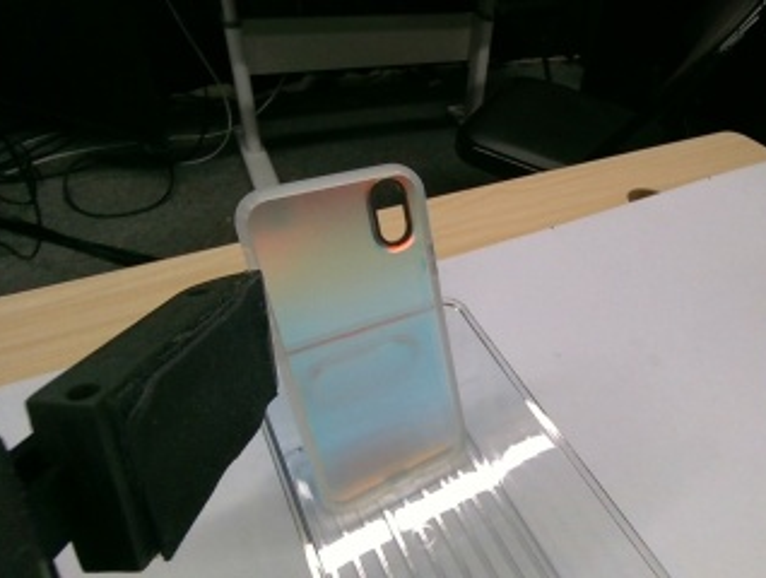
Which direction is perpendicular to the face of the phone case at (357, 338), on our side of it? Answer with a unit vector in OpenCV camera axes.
[0.38, 0.29, -0.88]
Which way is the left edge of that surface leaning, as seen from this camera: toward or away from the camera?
Toward
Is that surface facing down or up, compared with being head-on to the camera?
Down
